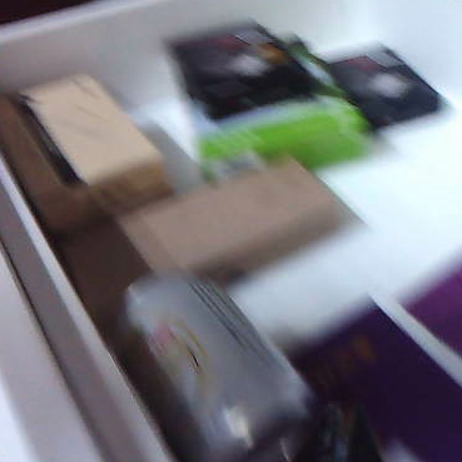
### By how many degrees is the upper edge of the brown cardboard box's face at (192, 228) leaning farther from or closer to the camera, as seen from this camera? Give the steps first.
Normal (right, down, forward): x=-0.18, y=-0.70, z=-0.69
Result: farther by 46°

